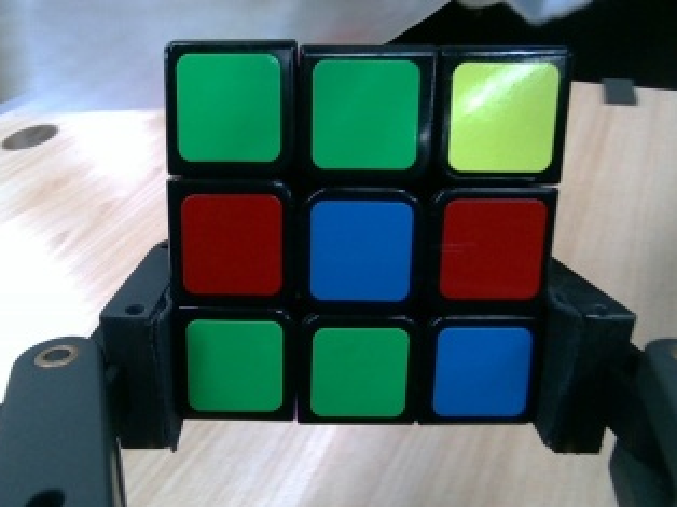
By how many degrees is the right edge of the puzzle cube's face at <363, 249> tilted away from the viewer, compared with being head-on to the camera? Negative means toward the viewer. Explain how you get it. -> Normal (right, down, forward): x=0.07, y=0.15, z=-0.99
Result: 7
